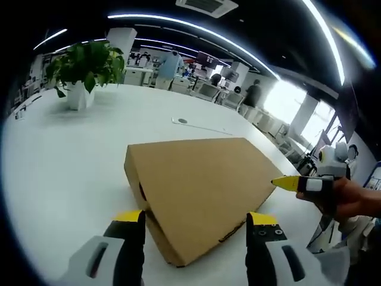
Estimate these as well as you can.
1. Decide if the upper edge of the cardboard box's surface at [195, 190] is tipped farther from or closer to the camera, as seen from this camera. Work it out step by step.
Normal (right, down, forward): x=0.33, y=-0.78, z=-0.53
Result: farther from the camera
